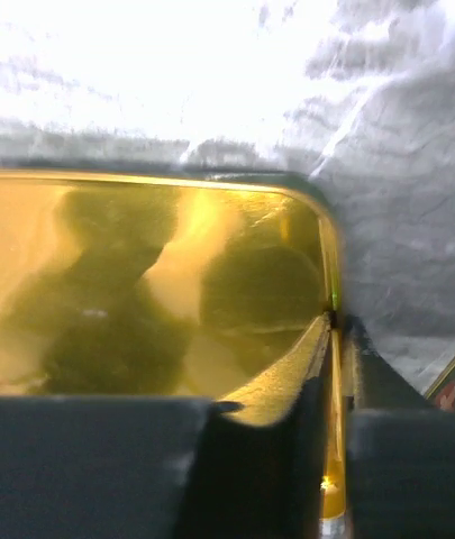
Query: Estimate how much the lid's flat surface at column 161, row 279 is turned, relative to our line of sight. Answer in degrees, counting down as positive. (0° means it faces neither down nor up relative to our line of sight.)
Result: 36
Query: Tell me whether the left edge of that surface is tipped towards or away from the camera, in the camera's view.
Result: Away from the camera
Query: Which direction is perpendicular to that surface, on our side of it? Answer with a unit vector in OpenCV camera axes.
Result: x=-0.23, y=0.53, z=-0.82
